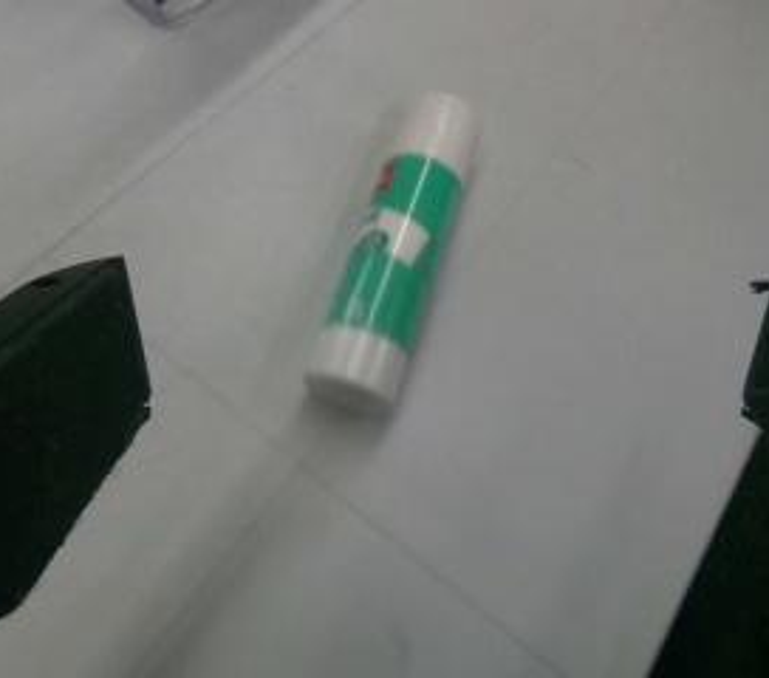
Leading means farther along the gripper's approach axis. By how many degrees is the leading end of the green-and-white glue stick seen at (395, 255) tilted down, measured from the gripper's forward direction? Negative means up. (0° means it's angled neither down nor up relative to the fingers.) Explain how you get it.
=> Ends: upper (451, 95); lower (342, 405)
Axis, lower to upper (right, down, forward): [0.30, -0.88, 0.36]
Fingers: [0.03, -0.30, 0.95]
Result: -50
